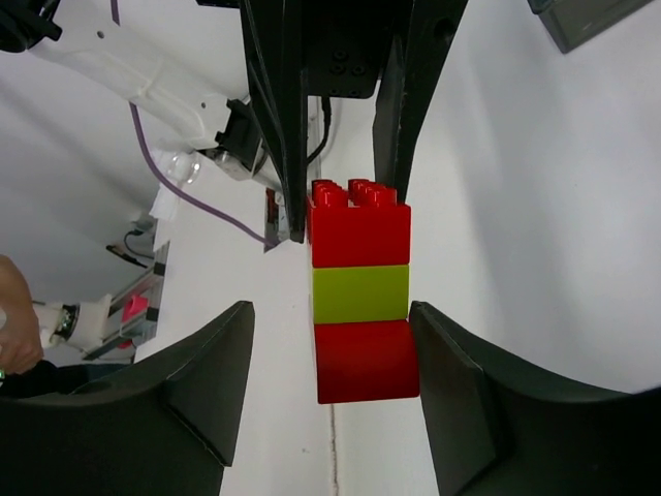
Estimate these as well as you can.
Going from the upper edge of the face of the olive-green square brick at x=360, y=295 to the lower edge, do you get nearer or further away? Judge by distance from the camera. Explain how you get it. Normal (right, down, forward): x=0.10, y=0.17, z=-0.98
Result: further away
